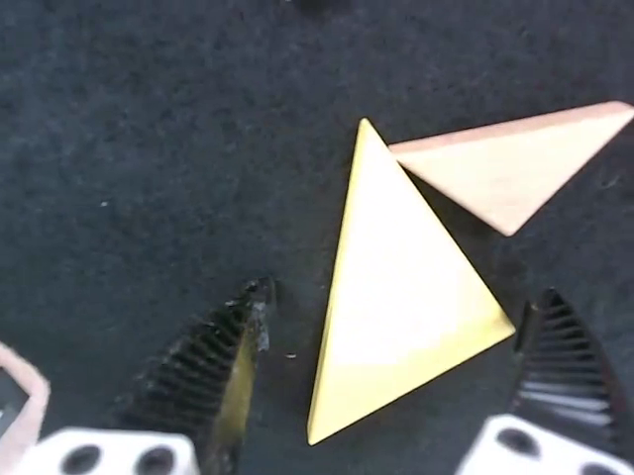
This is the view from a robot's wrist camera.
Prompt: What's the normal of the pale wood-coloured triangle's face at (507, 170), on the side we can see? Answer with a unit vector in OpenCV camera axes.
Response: (0.09, 0.43, -0.90)

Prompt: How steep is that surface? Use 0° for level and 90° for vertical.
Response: 3°.

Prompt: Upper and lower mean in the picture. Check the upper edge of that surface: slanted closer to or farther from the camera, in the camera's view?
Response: Closer.

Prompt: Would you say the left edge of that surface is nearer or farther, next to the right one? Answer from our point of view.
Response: Nearer.

